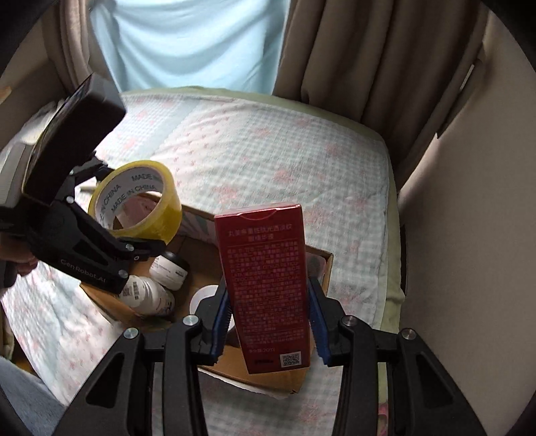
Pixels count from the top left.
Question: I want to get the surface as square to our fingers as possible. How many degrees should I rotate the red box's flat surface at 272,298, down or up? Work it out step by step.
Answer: Normal (right, down, forward): (0.04, 0.04, -1.00)
Fingers: (0.00, -0.20, 0.98)
Result: turn it down by 9 degrees

